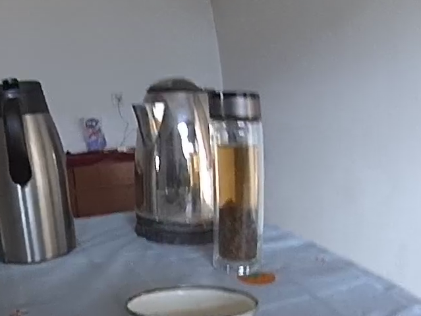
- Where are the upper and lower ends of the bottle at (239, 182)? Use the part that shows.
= (234, 91) and (236, 275)
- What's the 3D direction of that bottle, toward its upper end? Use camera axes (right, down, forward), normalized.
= [-0.02, -1.00, -0.09]
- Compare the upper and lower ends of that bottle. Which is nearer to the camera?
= the upper end
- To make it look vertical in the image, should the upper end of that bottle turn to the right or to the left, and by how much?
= turn it 1 degree to the right
